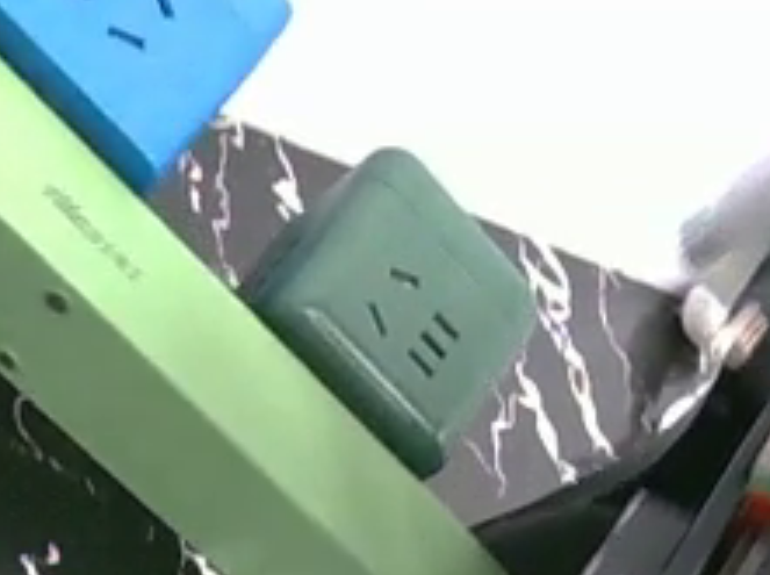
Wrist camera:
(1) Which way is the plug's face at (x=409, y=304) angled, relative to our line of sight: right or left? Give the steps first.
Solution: Normal (right, down, forward): (0.57, -0.46, -0.68)
Result: right
